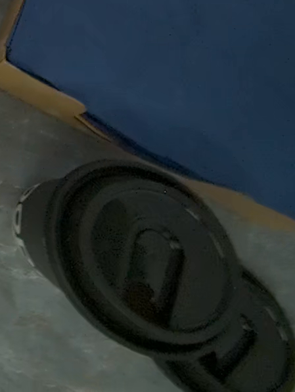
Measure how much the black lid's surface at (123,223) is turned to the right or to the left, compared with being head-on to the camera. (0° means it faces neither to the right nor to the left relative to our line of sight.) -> To the right by 27°
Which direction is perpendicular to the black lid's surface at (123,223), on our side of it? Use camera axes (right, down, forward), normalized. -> x=0.49, y=-0.01, z=-0.87
